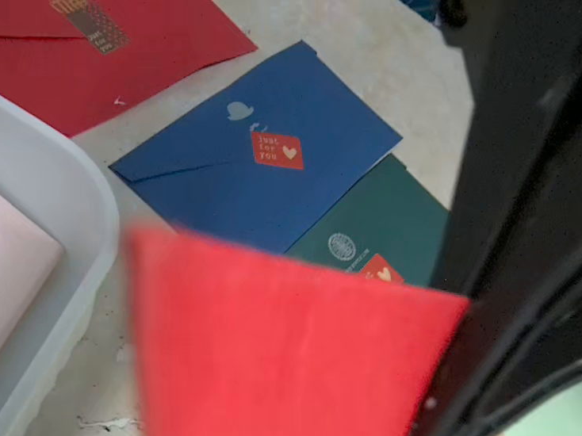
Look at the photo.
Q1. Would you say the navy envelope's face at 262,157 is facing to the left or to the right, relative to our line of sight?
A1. To the right

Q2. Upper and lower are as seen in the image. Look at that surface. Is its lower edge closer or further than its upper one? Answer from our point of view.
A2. Closer

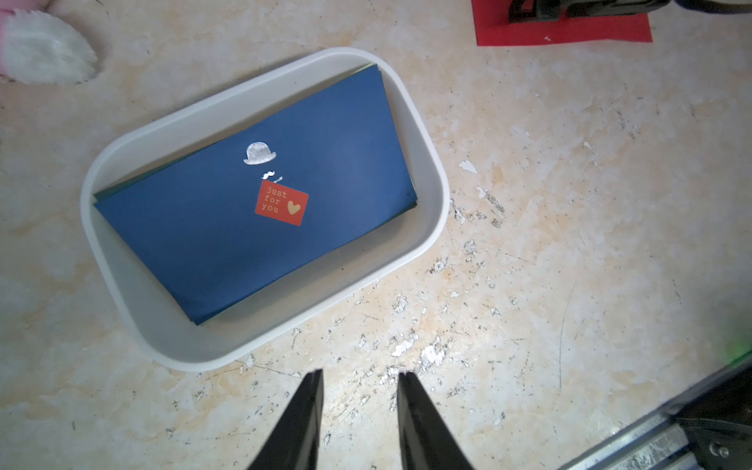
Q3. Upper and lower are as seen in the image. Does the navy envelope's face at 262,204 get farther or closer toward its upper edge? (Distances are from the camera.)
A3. Closer

